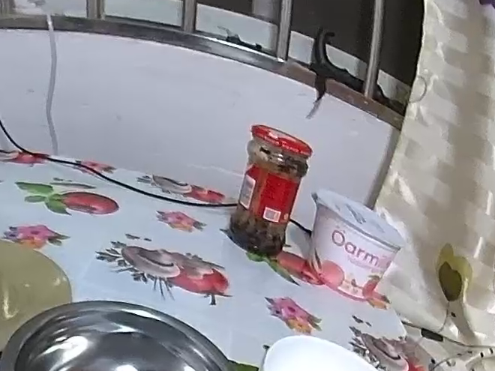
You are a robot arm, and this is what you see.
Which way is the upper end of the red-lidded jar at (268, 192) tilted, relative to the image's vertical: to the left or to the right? right
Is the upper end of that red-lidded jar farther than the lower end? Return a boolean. false
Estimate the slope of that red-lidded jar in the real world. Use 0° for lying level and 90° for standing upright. 89°
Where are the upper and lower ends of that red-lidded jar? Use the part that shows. (282, 131) and (252, 253)
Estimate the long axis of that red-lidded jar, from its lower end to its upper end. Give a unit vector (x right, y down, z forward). [0.28, -0.93, -0.25]
